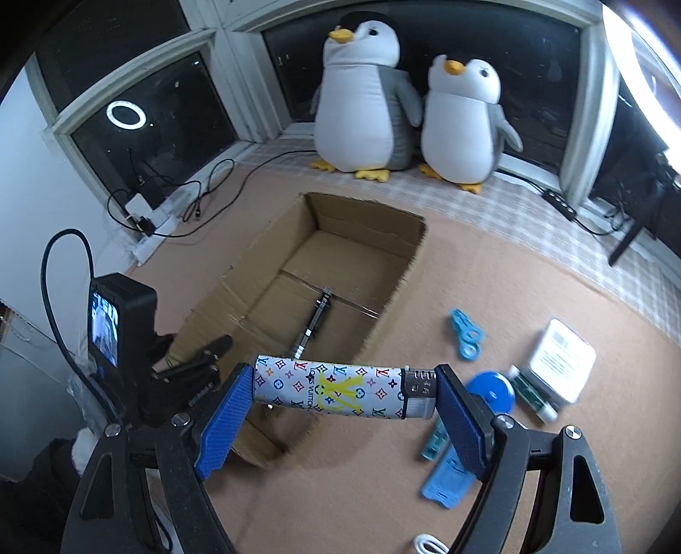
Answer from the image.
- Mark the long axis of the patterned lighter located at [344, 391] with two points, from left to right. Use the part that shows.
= [253, 376] and [436, 397]
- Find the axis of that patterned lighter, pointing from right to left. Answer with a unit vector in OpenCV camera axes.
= [-0.99, -0.08, 0.11]
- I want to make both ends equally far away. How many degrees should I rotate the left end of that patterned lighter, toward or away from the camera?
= turn it 3° toward the camera
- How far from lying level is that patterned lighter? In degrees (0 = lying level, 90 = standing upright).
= 9°
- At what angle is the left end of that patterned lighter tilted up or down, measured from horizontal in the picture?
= 6° up
